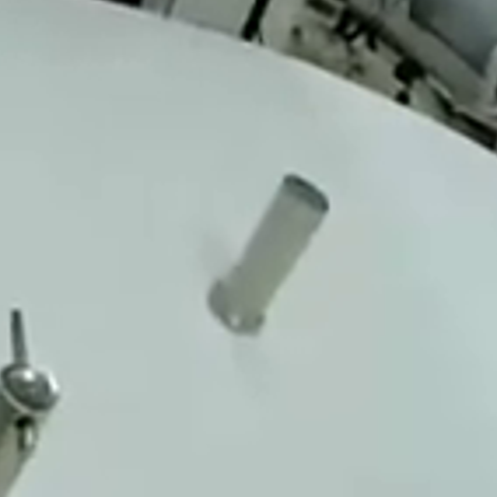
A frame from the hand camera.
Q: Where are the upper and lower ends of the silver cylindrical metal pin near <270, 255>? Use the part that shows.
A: <313, 186> and <224, 324>
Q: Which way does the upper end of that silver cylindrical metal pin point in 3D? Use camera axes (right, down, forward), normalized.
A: (0.48, -0.72, -0.50)
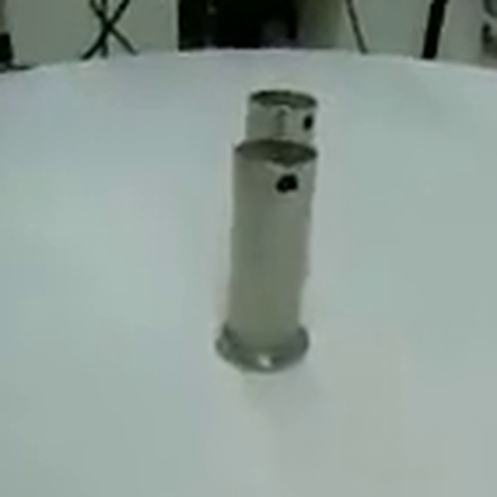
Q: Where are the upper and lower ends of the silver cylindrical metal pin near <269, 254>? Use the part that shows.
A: <278, 142> and <259, 367>
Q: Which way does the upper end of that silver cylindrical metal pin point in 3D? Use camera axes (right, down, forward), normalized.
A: (0.05, -0.87, -0.49)
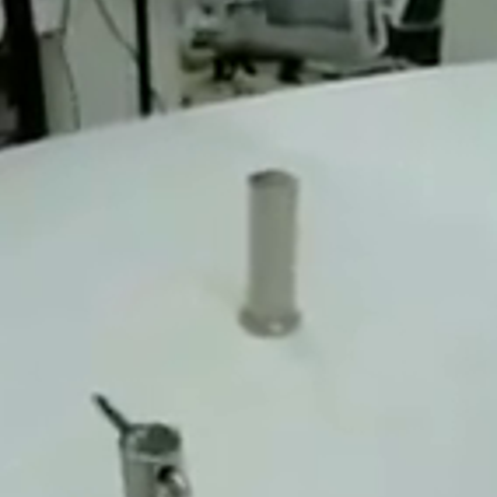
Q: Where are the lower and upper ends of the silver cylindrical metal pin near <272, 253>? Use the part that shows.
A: <270, 334> and <273, 172>
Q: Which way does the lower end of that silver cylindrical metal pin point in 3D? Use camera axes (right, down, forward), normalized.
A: (-0.01, 0.91, 0.41)
